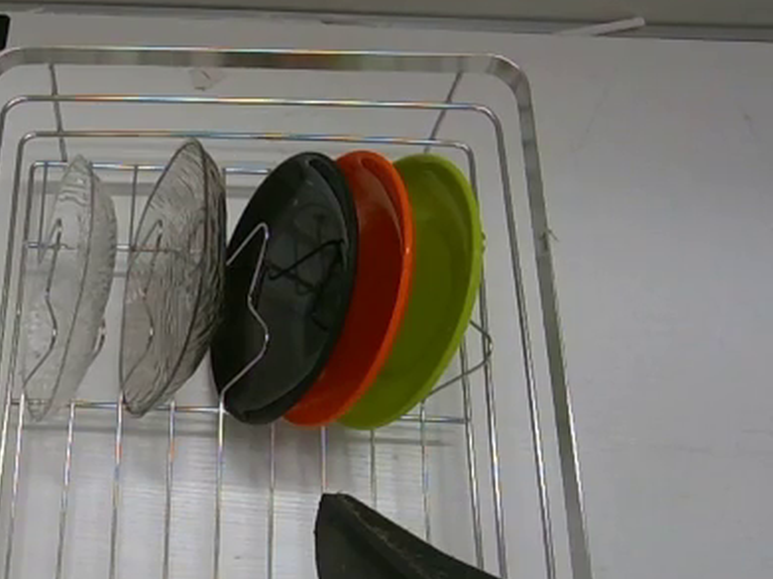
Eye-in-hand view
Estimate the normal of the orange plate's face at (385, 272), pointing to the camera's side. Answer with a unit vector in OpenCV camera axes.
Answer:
(-0.80, -0.25, -0.54)
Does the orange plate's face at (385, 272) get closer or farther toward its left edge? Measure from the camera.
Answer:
farther
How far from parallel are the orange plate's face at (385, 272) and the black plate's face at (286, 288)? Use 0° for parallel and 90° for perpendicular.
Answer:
3 degrees
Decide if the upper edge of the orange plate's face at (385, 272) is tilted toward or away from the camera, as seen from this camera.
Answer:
away
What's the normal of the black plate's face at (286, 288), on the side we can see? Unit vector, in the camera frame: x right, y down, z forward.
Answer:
(-0.78, -0.25, -0.58)
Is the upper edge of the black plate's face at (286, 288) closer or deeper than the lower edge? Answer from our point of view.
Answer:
deeper
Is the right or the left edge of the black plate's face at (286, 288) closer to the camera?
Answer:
right
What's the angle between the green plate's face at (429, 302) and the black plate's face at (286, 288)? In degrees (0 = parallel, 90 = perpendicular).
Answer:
2 degrees
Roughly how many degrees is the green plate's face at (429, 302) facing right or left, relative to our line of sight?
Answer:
52 degrees left
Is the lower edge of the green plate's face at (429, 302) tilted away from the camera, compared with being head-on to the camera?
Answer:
no
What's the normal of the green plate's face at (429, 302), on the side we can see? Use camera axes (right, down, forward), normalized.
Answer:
(-0.78, -0.28, -0.55)
